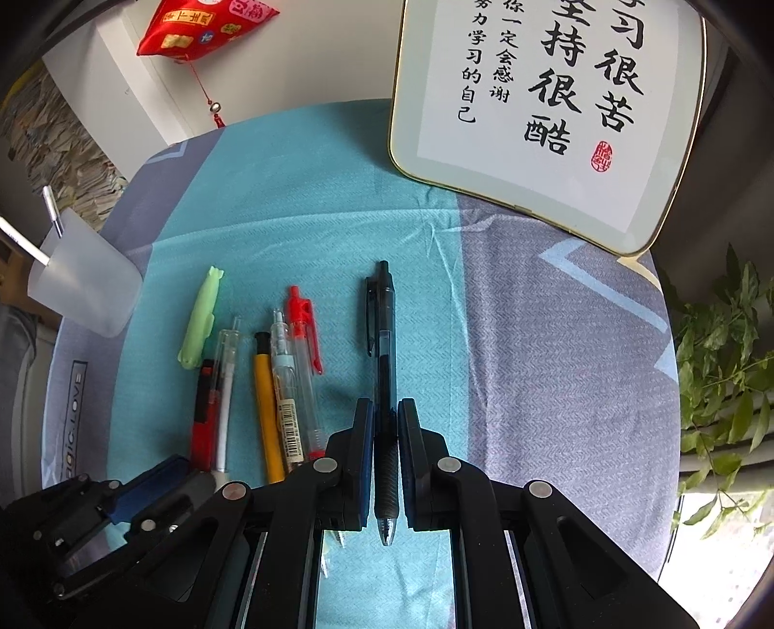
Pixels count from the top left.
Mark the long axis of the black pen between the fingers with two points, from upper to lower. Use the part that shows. (378, 261) and (390, 545)
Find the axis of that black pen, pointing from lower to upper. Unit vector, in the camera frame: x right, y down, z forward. (-0.04, -0.86, 0.52)
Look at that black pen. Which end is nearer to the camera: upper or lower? The lower end
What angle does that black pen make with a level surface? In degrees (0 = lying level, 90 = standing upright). 8 deg
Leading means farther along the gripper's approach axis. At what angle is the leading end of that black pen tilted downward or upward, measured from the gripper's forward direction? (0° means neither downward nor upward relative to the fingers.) Upward by 47 deg
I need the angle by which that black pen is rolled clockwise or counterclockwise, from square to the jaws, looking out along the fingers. Counterclockwise by 3 deg
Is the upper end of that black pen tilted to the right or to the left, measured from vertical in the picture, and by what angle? To the left by 2 deg
